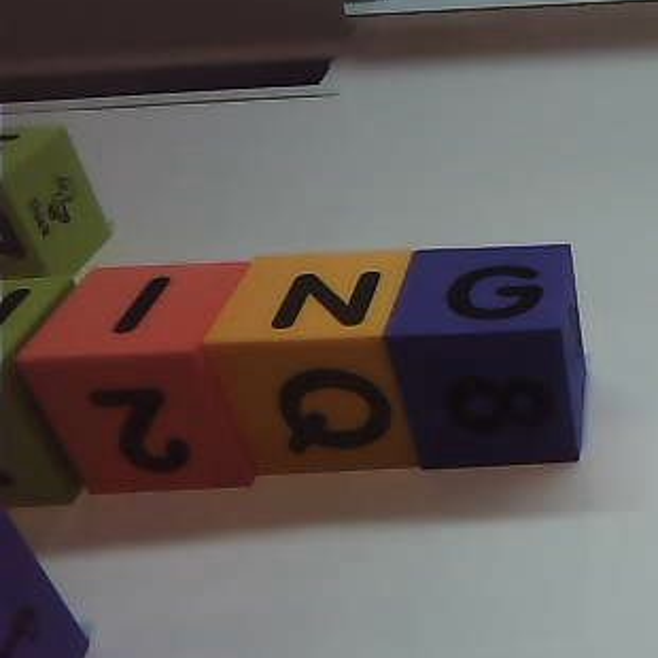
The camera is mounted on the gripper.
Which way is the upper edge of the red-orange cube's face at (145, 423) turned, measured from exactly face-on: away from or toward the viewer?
toward

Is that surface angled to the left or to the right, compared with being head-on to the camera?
left

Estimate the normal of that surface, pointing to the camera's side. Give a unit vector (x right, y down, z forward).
[-0.23, 0.54, -0.81]

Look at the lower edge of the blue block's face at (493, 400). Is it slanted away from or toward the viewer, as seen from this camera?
away

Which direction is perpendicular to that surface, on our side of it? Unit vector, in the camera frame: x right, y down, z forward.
[-0.23, 0.53, -0.81]

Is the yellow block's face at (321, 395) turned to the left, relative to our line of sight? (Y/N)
Y

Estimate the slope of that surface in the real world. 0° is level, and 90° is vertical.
90 degrees

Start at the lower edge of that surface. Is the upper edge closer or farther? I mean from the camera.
closer

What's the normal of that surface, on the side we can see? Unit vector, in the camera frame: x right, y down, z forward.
[-0.22, 0.54, -0.81]

